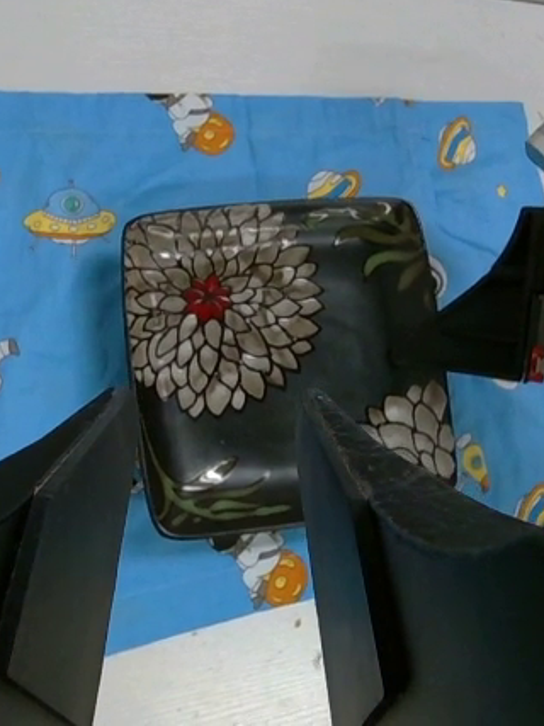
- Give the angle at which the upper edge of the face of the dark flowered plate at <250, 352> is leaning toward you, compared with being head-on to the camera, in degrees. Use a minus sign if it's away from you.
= -6
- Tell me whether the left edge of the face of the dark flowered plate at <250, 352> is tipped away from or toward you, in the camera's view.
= Toward
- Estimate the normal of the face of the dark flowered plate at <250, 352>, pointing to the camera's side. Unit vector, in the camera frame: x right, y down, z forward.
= [0.21, -0.10, -0.97]
